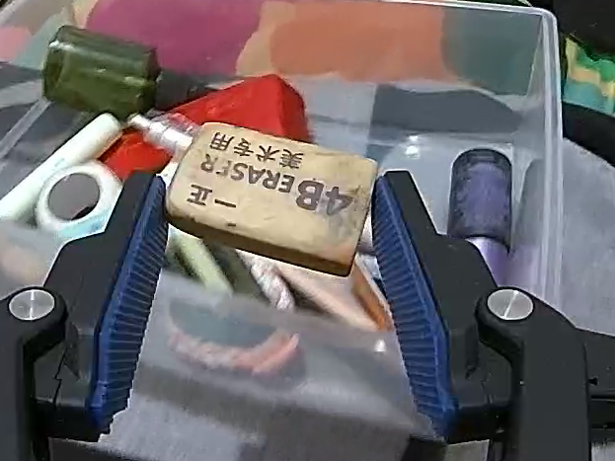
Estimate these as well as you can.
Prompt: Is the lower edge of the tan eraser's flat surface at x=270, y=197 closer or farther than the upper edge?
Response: closer

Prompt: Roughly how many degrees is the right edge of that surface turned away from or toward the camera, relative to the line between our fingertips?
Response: toward the camera by 4 degrees

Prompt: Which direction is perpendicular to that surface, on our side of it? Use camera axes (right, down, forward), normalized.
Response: [0.00, -0.39, -0.92]

